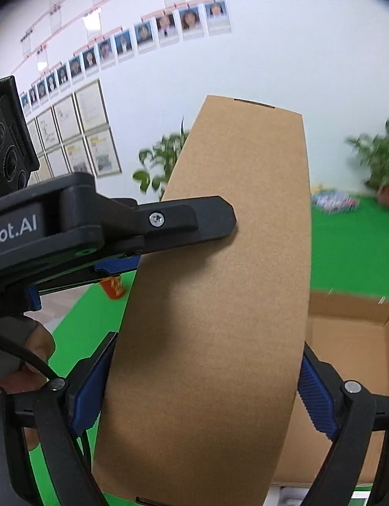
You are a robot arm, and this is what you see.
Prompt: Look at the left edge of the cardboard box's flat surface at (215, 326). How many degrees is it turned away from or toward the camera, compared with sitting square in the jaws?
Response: Toward by 1°.

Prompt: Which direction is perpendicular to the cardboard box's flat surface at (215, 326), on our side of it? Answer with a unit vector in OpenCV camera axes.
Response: x=-0.01, y=-0.40, z=-0.92

